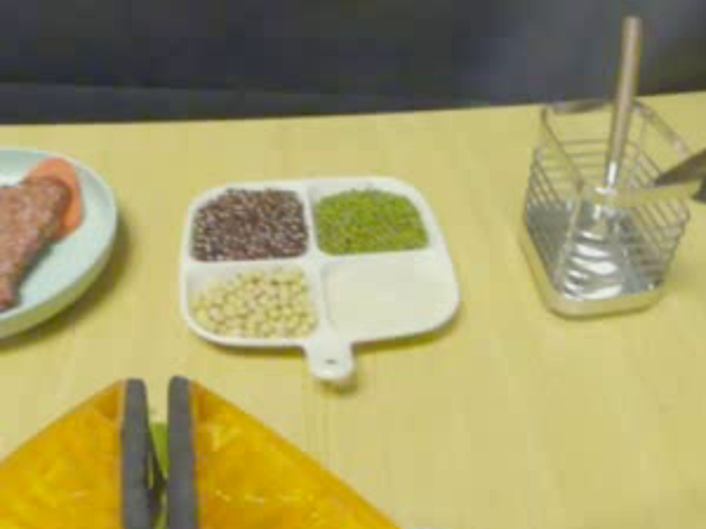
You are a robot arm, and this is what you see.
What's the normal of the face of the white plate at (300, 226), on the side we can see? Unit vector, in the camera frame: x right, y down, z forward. x=0.05, y=-0.70, z=-0.71
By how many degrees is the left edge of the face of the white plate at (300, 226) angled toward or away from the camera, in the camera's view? 0 deg
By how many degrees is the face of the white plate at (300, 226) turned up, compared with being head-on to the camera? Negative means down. 48
